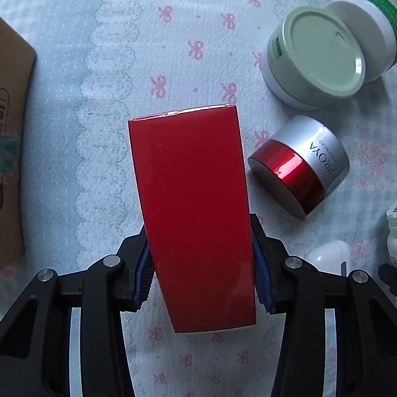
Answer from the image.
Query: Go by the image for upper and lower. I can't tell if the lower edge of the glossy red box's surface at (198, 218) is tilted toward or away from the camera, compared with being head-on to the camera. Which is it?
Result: away
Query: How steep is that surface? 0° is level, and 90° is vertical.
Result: 7 degrees
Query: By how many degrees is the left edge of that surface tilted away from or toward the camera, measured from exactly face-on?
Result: away by 1 degree
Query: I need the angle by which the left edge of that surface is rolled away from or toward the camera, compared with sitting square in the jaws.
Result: 0 degrees
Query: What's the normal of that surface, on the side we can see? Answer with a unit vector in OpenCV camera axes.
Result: x=-0.02, y=0.23, z=-0.97
